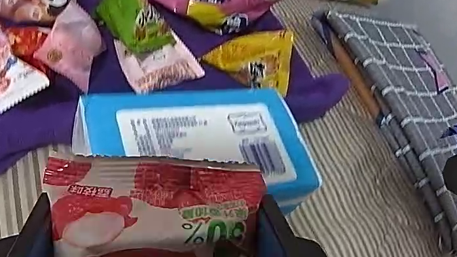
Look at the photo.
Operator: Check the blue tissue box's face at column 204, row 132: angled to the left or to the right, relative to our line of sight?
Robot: Right
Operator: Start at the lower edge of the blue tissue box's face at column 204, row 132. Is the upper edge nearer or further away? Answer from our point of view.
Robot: Further away
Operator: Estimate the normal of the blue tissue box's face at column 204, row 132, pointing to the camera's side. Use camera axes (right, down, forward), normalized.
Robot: [0.41, -0.55, -0.73]
